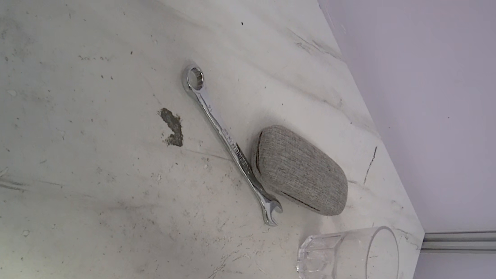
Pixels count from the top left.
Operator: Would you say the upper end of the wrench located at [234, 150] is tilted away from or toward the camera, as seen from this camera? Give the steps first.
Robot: Ends: upper [184, 69]; lower [279, 222]
Axis, lower to upper (right, down, forward): x=-0.53, y=-0.78, z=-0.32
Result: toward the camera
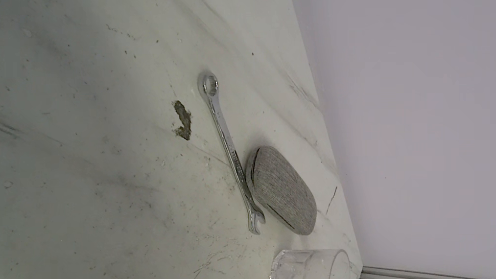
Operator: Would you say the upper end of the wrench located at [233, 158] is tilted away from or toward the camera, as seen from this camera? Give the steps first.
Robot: Ends: upper [202, 73]; lower [261, 233]
Axis, lower to upper (right, down, forward): x=-0.31, y=-0.90, z=-0.31
Result: toward the camera
